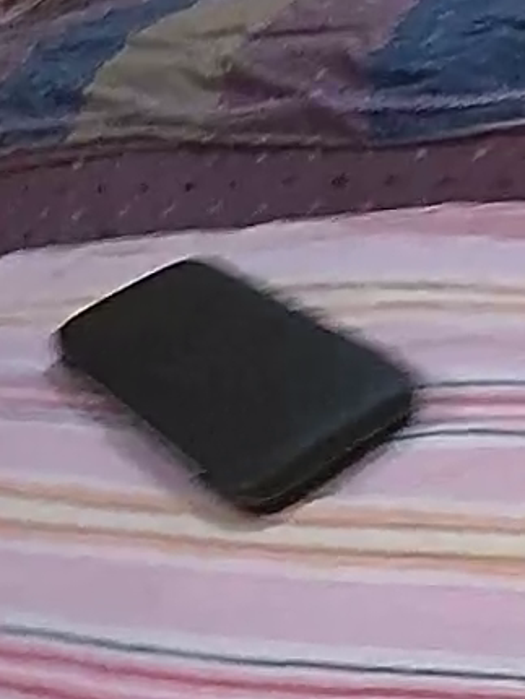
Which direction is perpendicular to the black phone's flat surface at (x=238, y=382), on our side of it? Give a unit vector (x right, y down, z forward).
(-0.20, -0.80, -0.56)
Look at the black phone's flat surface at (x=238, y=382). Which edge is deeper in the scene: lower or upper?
upper
